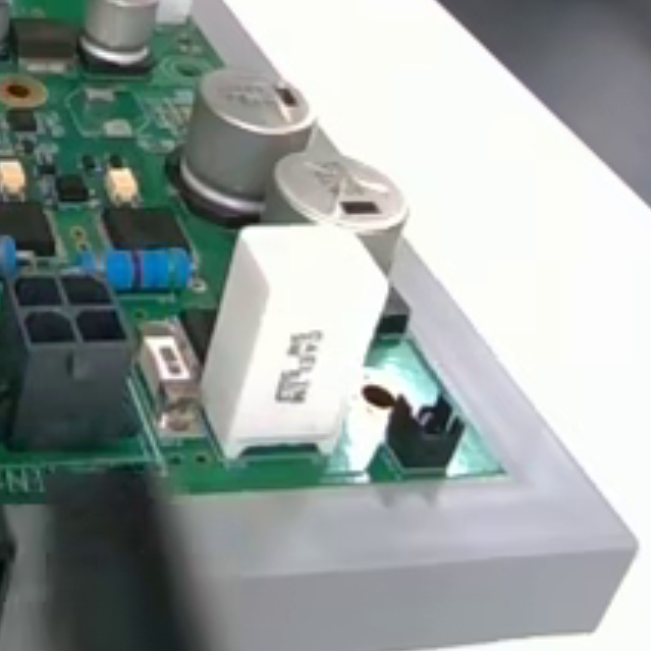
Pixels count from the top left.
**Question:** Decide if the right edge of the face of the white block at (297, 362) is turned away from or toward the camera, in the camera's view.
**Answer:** Away

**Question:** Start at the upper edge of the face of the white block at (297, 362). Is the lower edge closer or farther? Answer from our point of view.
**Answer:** Farther

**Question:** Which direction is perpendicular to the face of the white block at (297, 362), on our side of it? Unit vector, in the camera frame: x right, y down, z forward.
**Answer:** [0.41, 0.59, -0.70]

